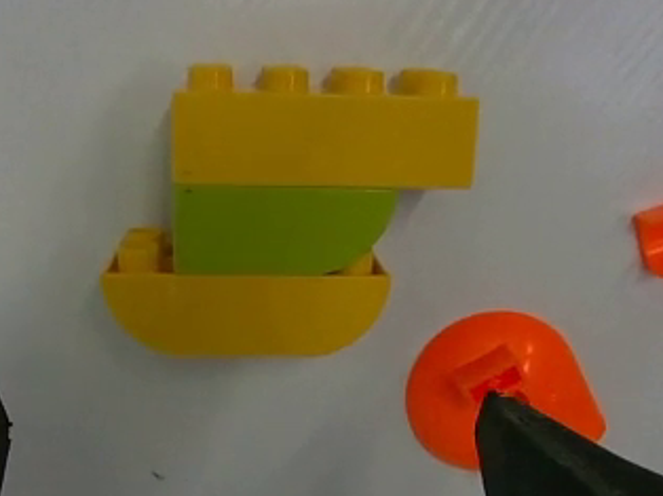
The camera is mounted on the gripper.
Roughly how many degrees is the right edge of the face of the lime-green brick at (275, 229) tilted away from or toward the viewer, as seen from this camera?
away by 3 degrees
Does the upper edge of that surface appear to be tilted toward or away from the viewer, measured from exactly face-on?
toward
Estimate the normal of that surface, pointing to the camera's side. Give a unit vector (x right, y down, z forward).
x=0.12, y=0.26, z=-0.96
